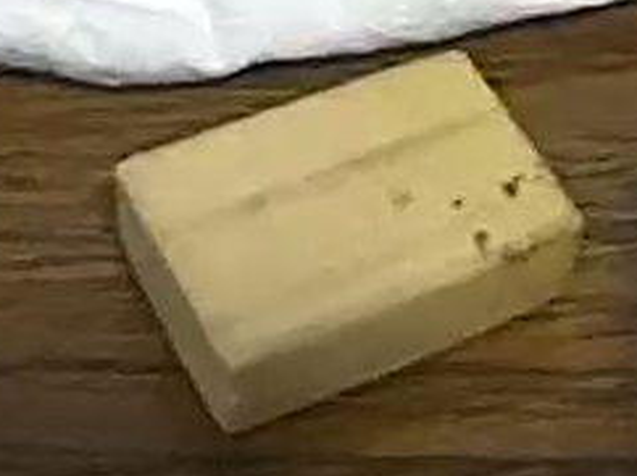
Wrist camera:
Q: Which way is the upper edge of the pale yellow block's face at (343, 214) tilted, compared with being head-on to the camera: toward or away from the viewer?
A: away from the viewer
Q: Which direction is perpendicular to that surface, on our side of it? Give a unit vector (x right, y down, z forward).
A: [0.06, -0.58, -0.81]
